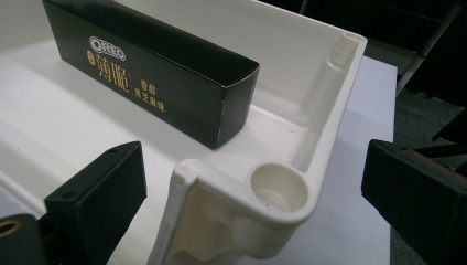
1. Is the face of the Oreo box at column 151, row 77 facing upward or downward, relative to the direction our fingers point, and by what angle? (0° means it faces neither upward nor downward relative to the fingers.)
Down by 18 degrees.
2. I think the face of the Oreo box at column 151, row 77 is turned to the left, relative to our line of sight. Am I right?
Yes.
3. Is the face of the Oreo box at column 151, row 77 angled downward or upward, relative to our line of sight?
Down.
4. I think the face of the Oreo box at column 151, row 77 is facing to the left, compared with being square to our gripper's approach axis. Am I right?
Yes.
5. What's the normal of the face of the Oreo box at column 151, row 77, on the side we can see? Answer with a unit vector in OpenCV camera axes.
x=-0.52, y=0.50, z=-0.69
